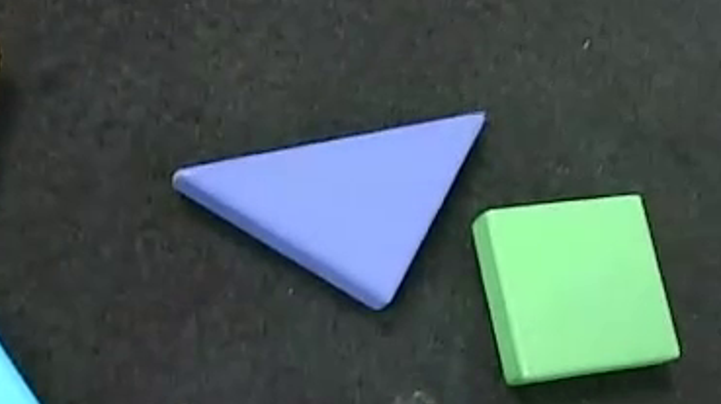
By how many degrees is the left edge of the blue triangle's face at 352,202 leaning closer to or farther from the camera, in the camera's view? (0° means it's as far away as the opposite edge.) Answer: closer by 16°
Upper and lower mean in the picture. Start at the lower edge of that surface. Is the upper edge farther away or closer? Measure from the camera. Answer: farther away
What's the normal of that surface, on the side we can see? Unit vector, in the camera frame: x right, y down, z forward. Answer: [0.27, -0.34, -0.90]
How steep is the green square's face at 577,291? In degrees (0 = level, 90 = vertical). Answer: 1°
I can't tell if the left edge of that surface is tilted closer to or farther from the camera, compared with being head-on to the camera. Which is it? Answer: closer
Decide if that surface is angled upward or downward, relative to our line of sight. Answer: up
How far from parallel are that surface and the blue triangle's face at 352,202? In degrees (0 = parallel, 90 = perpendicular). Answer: 1°
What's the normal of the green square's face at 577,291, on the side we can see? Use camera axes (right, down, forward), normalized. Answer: [0.27, -0.36, -0.89]
